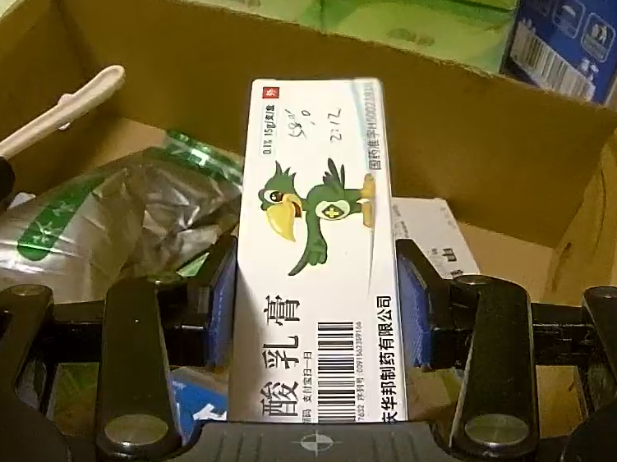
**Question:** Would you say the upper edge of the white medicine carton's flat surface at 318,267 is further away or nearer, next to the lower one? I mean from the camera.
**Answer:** Further away.

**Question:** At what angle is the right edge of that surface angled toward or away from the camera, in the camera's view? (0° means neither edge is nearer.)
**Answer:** 1 degree toward.

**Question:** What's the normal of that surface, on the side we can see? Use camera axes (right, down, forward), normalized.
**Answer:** x=-0.03, y=-0.47, z=-0.88

